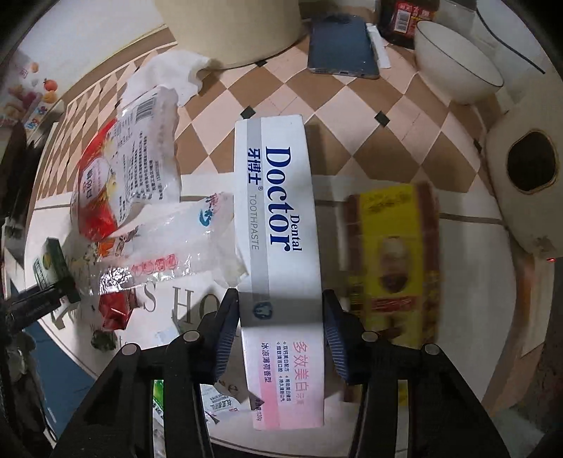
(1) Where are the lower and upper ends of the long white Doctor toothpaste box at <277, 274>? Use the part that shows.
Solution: <287, 429> and <269, 116>
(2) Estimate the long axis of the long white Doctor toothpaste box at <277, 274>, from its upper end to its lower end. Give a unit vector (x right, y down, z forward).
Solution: (0.06, 0.98, -0.18)
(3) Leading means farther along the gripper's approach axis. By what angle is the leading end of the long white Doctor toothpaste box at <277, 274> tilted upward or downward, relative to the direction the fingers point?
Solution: 67 degrees upward
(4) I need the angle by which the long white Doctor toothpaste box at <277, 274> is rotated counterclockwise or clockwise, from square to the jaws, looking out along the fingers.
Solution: 4 degrees counterclockwise
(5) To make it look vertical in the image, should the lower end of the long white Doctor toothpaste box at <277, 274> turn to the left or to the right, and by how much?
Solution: Turn it 3 degrees to the left
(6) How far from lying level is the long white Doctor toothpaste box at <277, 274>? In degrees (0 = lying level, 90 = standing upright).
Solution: 0 degrees
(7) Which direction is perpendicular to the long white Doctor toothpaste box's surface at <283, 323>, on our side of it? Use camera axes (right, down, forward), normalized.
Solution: (-0.02, -0.19, -0.98)
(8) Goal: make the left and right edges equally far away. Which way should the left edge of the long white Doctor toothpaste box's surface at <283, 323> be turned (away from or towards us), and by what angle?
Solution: Turn it 1 degree towards us
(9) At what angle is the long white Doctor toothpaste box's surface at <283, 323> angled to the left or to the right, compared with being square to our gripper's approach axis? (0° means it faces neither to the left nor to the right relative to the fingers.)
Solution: 2 degrees to the left
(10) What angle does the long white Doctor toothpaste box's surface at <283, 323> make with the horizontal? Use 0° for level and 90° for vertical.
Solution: 6 degrees
